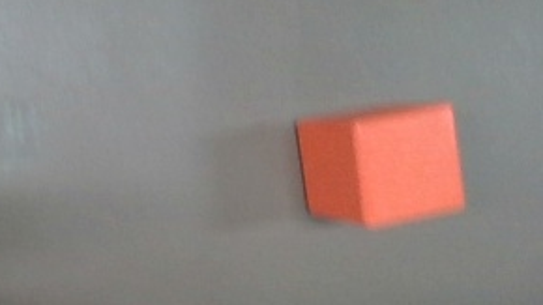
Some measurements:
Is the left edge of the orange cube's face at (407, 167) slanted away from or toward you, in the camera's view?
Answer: Toward.
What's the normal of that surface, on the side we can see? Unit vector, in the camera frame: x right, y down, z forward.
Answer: [0.47, 0.05, -0.88]
